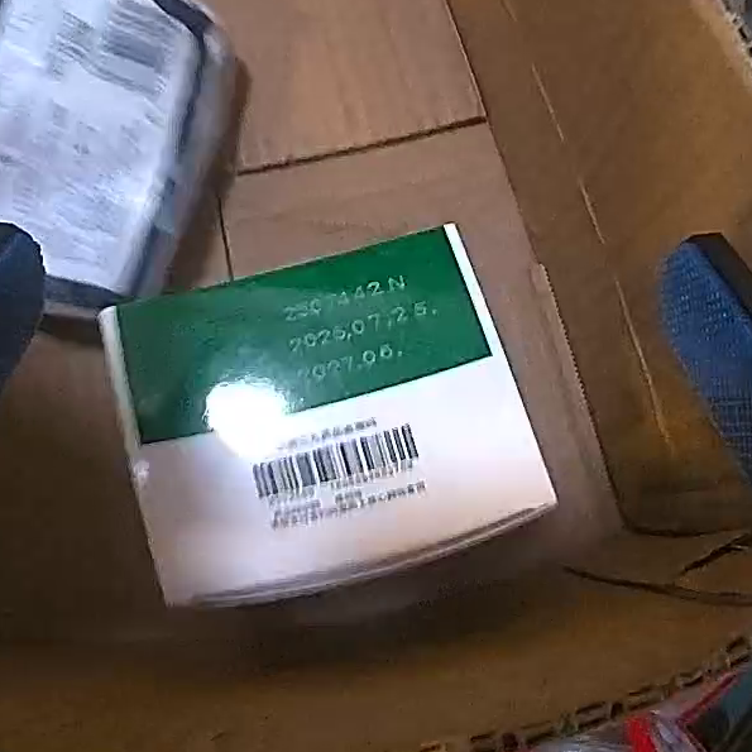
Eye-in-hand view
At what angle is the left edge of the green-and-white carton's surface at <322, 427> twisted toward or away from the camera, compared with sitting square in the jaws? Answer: Toward by 1 degree.
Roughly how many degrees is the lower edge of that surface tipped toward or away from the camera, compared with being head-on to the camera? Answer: Toward by 4 degrees.
